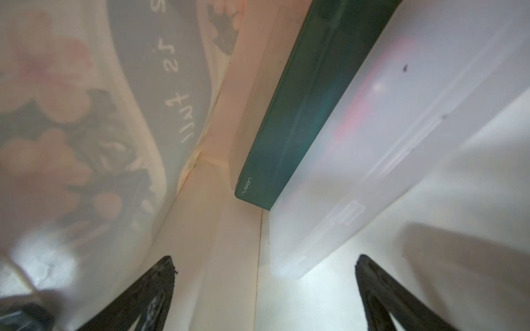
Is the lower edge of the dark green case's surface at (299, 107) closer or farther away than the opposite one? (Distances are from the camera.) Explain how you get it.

Normal (right, down, forward): (-0.07, 0.56, -0.83)
Result: Farther away

